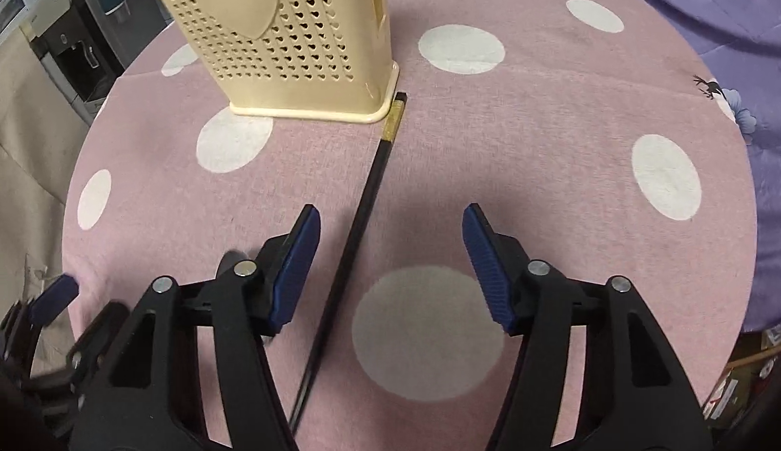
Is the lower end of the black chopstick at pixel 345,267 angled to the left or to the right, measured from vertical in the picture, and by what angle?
18 degrees left
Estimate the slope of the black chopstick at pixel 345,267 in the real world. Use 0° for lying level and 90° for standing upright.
0 degrees
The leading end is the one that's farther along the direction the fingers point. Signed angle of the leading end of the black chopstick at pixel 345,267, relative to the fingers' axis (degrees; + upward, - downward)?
39
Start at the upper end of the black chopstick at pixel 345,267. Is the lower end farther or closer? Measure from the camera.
closer
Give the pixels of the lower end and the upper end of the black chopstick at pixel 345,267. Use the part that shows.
290,434 and 402,92
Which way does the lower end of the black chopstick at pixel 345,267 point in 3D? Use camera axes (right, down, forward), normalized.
x=-0.26, y=0.92, z=-0.30
